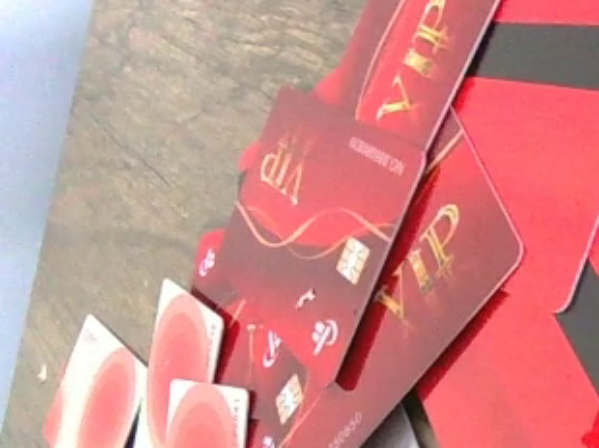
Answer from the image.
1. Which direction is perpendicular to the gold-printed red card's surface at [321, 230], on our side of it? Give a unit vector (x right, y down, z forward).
(-0.87, -0.30, -0.39)
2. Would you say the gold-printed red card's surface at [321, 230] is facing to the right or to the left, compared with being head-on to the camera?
To the left
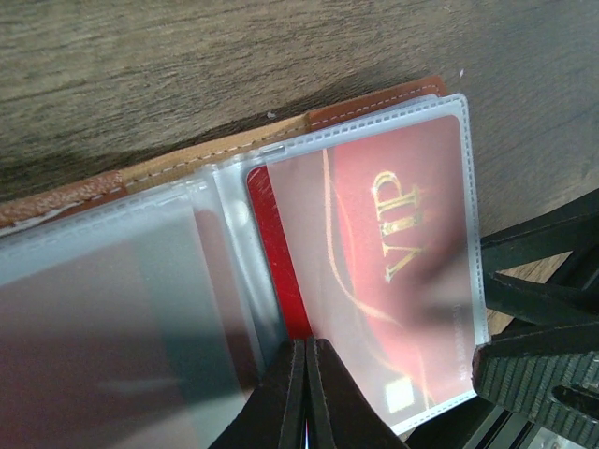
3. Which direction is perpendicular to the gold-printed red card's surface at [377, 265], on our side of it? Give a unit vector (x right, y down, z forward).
(0.33, 0.23, -0.92)
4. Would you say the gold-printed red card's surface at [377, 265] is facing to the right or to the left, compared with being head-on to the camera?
To the right
